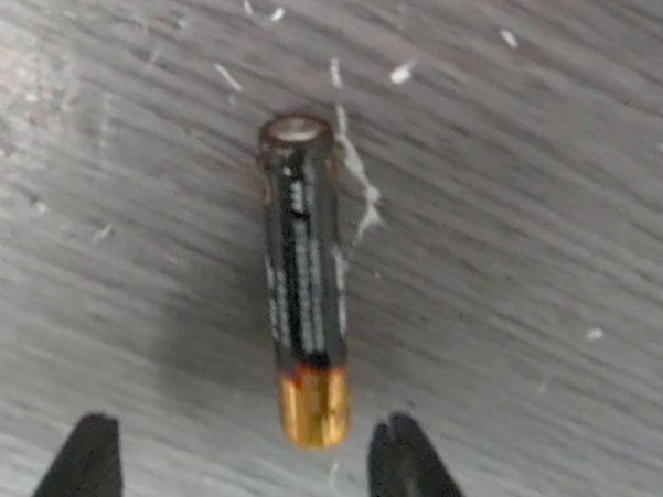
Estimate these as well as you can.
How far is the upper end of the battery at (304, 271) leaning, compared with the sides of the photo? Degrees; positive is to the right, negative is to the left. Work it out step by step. Ends: upper (291, 113); lower (319, 449)
Result: -5
